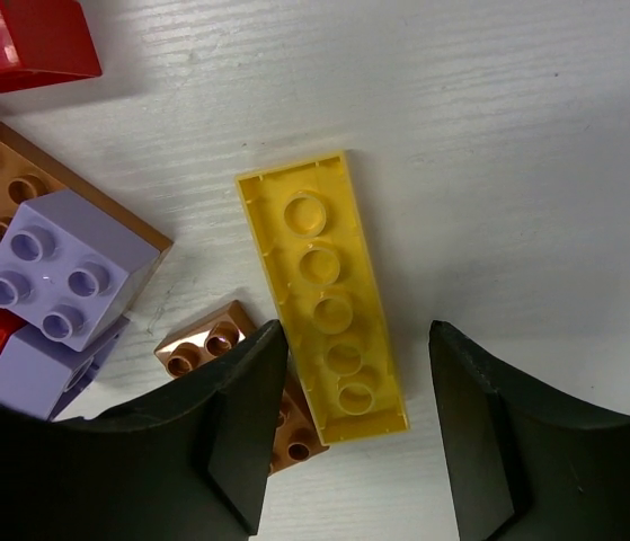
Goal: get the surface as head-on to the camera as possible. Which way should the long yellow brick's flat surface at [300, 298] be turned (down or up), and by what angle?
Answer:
turn it up by 23 degrees
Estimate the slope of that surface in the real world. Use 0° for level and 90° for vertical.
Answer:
2 degrees
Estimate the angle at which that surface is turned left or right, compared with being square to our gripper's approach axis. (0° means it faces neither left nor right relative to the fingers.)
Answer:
right by 1 degree
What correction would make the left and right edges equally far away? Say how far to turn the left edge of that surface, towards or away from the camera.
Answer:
turn it towards the camera by 7 degrees
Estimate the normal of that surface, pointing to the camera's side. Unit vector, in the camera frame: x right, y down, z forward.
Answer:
x=-0.09, y=0.33, z=-0.94
